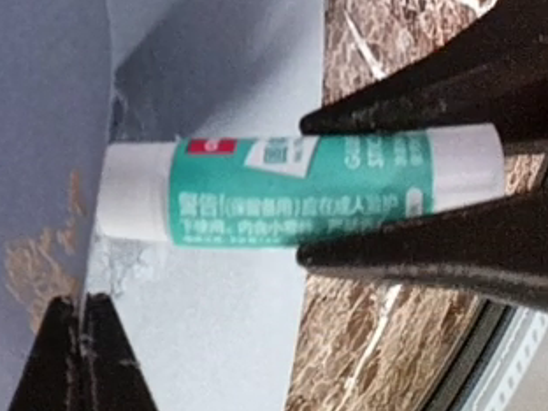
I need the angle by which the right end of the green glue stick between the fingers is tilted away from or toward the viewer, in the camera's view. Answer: 6 deg toward the viewer
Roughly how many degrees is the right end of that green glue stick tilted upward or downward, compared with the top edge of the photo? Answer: 4 deg upward
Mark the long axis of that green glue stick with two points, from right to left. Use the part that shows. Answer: (503, 166) and (97, 196)
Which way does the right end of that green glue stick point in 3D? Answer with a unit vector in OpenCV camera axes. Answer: x=0.99, y=-0.04, z=-0.14
